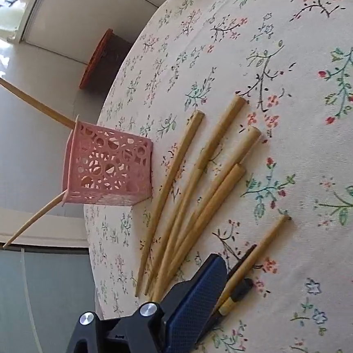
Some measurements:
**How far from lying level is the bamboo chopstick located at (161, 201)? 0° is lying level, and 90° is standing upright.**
0 degrees

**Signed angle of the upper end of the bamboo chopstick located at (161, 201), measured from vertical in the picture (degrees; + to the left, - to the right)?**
-19

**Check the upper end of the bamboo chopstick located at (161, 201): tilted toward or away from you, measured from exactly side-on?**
Toward

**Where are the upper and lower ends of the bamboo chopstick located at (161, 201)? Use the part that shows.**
(200, 111) and (136, 295)

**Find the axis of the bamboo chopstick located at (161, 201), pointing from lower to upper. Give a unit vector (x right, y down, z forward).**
x=0.37, y=-0.85, z=-0.38

